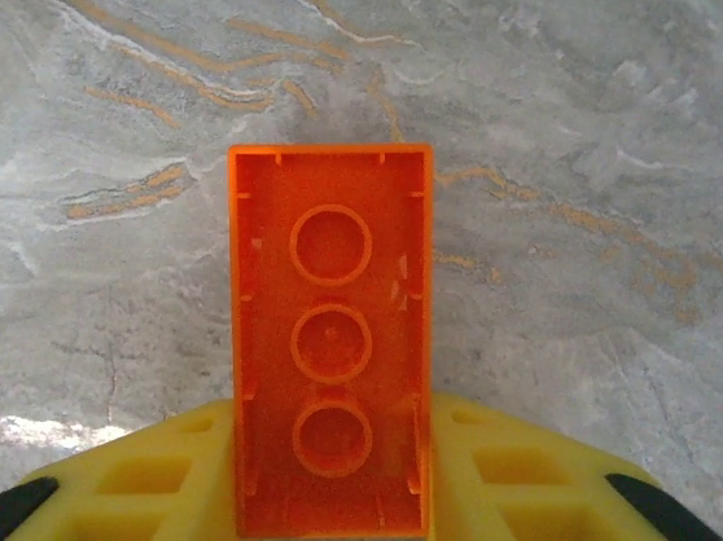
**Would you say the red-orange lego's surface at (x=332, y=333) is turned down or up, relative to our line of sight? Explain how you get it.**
Normal (right, down, forward): x=0.08, y=0.14, z=-0.99
Result: Down.

